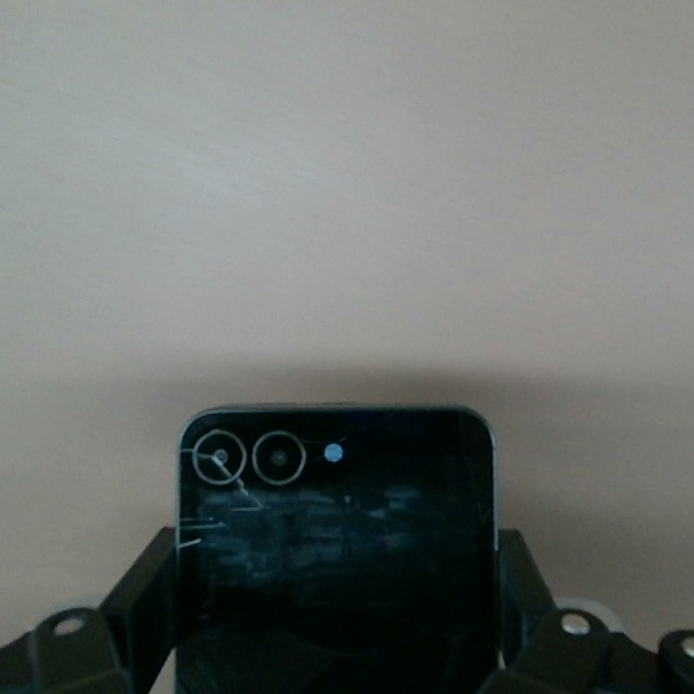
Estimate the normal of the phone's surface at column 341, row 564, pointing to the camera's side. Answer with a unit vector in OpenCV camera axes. x=-0.02, y=-0.04, z=-1.00
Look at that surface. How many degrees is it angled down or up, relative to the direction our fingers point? up by 10 deg
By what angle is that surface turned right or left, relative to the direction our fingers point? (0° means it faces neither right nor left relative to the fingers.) right by 2 deg
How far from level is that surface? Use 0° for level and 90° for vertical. 9 deg
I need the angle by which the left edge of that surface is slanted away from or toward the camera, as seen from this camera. away by 1 deg
